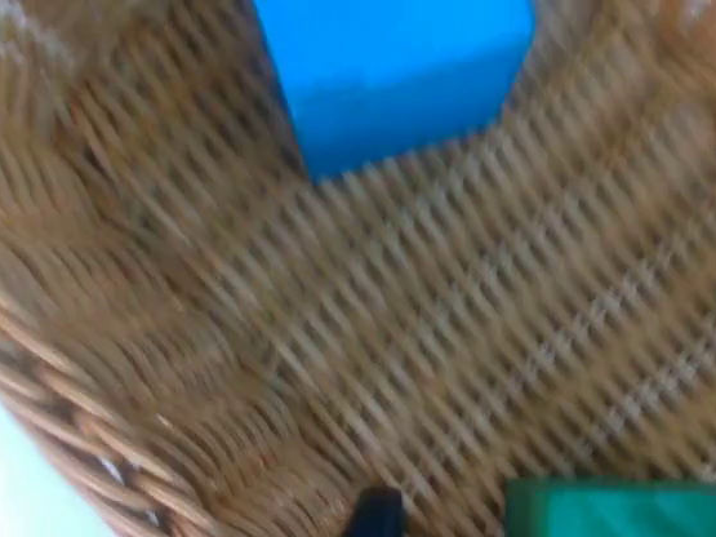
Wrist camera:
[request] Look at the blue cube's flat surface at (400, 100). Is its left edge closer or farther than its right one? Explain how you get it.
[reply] Normal (right, down, forward): [0.28, 0.94, -0.17]
Result: closer
